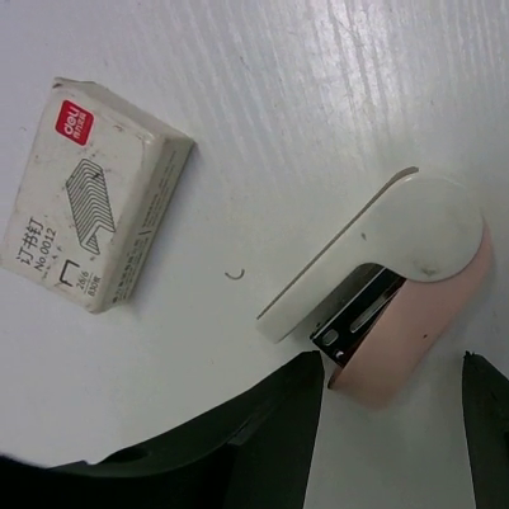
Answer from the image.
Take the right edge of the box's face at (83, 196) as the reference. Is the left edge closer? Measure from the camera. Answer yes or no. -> no
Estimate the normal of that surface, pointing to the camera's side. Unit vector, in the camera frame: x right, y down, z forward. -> (-0.34, 0.18, -0.92)
